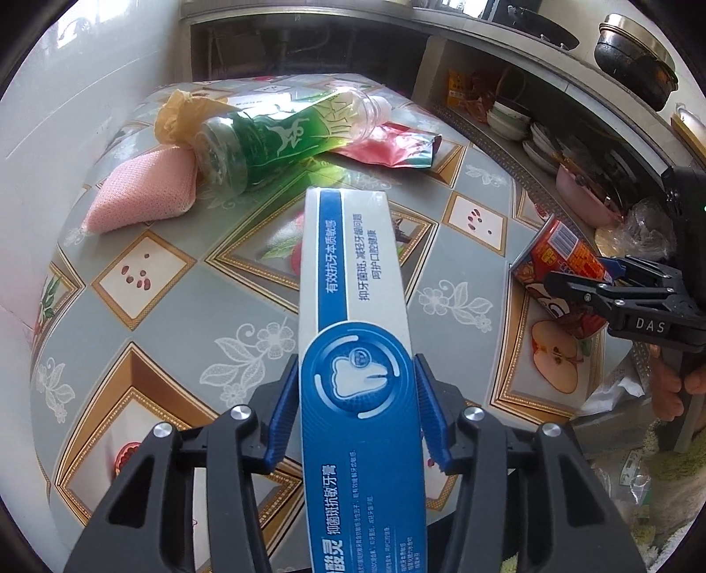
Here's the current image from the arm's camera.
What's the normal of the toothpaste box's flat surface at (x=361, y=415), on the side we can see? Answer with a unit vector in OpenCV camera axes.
x=0.08, y=-0.53, z=-0.84
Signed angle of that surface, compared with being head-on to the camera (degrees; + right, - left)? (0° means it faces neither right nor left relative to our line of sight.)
6
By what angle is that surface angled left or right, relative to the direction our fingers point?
Right by 5°.
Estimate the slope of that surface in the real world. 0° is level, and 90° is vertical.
5°.
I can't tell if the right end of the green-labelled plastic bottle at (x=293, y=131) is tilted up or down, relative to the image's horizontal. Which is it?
Up.
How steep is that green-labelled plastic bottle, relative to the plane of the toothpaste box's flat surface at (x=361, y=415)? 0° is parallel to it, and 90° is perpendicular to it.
3°.
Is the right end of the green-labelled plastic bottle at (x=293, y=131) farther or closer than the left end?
Farther.
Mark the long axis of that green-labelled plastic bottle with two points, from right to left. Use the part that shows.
(x=390, y=105) and (x=201, y=171)
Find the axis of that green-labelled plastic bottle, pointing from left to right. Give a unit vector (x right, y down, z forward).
x=0.65, y=-0.58, z=0.49
